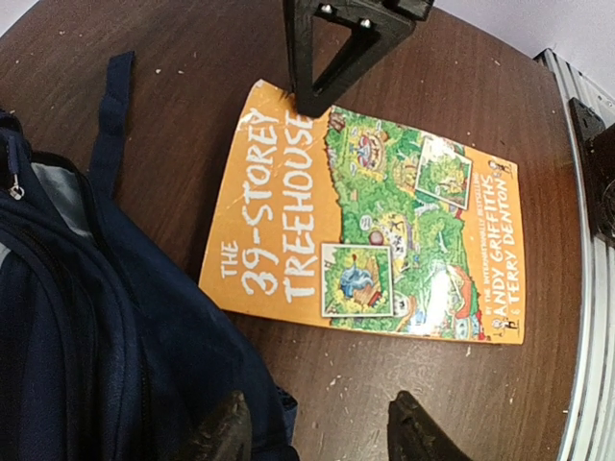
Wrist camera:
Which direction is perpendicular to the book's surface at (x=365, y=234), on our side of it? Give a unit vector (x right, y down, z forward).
[0.13, -0.30, -0.95]
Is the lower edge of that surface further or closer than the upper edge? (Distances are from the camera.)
closer
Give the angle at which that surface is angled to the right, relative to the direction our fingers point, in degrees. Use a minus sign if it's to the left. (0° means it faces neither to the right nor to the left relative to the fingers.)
12
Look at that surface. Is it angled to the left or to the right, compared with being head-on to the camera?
right
